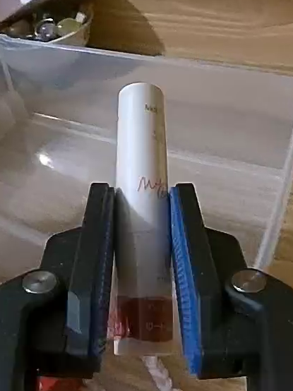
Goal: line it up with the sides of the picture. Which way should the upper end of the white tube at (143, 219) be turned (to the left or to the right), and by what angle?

Turn it 2° to the right

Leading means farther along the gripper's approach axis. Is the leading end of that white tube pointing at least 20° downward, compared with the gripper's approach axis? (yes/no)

No

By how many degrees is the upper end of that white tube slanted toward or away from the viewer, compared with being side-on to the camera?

24° away from the viewer

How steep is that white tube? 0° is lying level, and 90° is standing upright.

18°

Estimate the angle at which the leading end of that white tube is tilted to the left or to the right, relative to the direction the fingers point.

2° to the left

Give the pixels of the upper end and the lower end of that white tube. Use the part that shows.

(138, 82) and (147, 354)

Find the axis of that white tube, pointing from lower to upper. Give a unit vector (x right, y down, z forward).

[-0.03, -0.91, 0.42]

